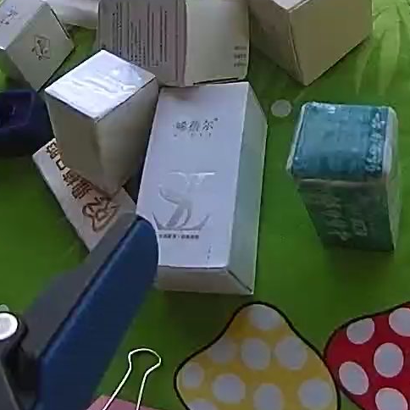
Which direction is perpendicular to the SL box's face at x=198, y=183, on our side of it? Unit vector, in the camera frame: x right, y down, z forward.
x=-0.33, y=-0.39, z=-0.86
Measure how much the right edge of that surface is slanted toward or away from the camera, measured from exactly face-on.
22 degrees toward.
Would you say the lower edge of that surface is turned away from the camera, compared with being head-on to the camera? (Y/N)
N
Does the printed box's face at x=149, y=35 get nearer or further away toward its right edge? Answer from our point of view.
Nearer.
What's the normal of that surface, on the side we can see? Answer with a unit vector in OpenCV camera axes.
x=-0.71, y=0.28, z=-0.64
